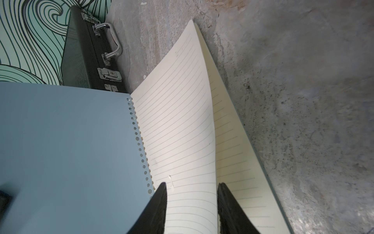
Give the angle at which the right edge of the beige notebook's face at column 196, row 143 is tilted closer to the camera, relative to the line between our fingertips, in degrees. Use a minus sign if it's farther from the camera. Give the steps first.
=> Normal (right, down, forward): x=-0.62, y=0.01, z=-0.79
Line between the fingertips: x=1.00, y=0.01, z=-0.03
Result: 37
